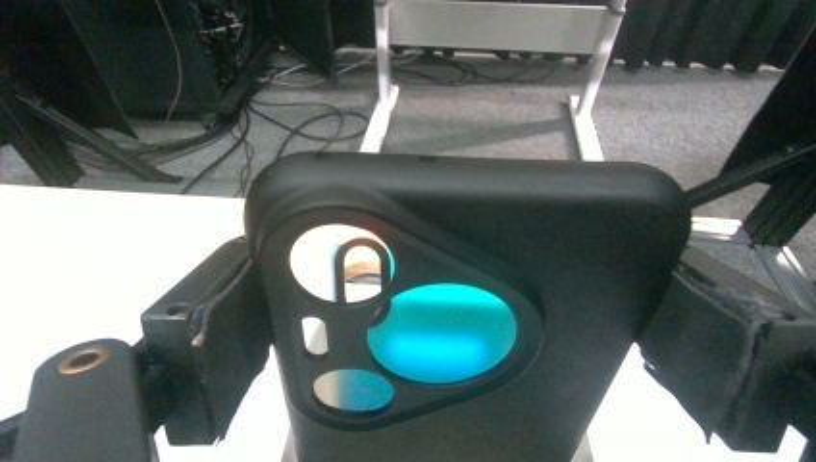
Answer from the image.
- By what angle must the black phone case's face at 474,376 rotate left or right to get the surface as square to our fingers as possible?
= turn it right by 2°
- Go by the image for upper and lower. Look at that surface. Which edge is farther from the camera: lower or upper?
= lower
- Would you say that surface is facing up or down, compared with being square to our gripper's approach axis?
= down
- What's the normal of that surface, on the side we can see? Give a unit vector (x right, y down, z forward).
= (-0.03, 0.45, -0.89)
